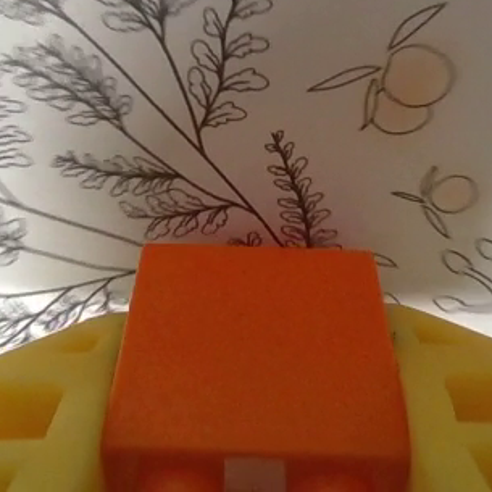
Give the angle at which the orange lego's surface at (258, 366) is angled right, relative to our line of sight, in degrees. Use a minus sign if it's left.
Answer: 2
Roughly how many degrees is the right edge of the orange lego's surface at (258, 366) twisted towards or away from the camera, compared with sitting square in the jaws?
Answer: Away by 1 degree
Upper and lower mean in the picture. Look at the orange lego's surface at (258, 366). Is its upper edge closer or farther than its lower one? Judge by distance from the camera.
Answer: Farther
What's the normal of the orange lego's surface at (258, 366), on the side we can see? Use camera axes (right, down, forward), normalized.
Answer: (0.01, -0.60, -0.80)
